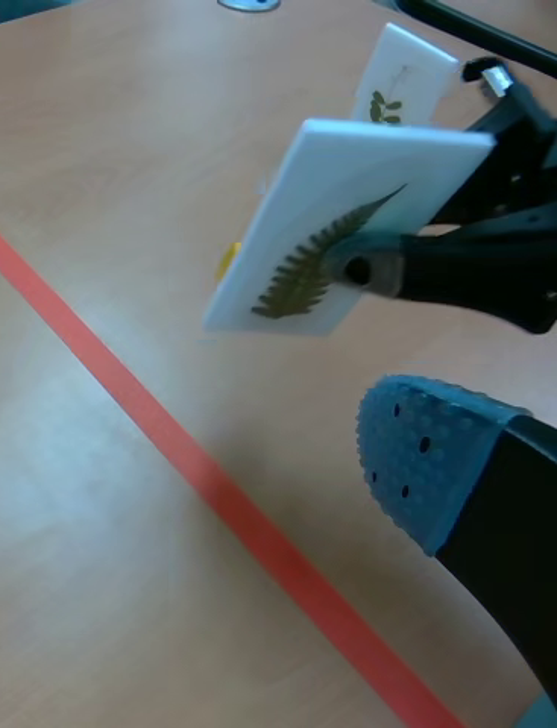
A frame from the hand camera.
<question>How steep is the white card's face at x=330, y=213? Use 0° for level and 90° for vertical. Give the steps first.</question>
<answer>Normal (right, down, forward): (0.23, 0.83, -0.51)
Up: (0.28, -0.57, -0.77)
Result: 89°</answer>
